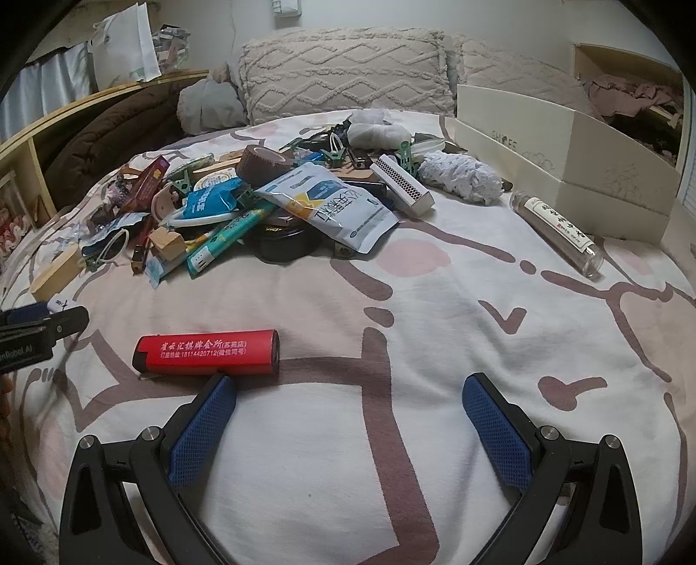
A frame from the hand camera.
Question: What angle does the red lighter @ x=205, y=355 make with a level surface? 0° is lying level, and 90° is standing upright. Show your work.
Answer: Ends: right x=280, y=352; left x=131, y=354
Axis, left to right (right, down, forward): [1.00, -0.09, 0.01]
Up: [-0.07, -0.79, -0.61]
Result: 0°.

